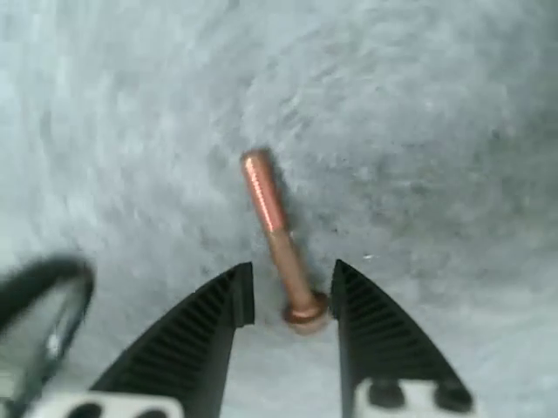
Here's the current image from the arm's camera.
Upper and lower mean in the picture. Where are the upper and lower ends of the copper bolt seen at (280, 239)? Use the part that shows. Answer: (249, 151) and (313, 332)
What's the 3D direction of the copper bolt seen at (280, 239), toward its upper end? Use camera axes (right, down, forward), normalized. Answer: (-0.29, -0.85, -0.43)
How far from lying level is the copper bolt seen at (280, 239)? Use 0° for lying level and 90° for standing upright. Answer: 0 deg
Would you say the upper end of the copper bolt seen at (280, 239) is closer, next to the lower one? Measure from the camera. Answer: yes
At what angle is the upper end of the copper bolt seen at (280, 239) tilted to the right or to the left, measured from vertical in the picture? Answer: 20 deg to the left
